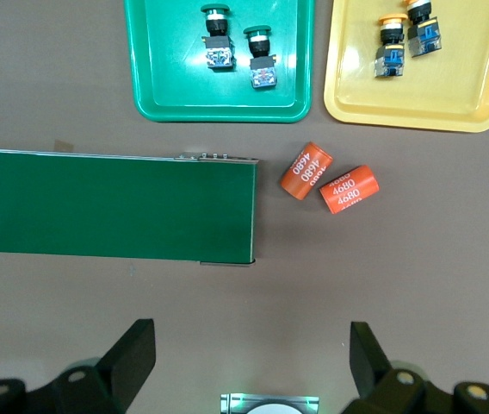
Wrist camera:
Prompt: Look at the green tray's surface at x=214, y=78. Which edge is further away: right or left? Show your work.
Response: Normal (right, down, forward): (-0.08, 0.28, -0.96)
Result: the left edge

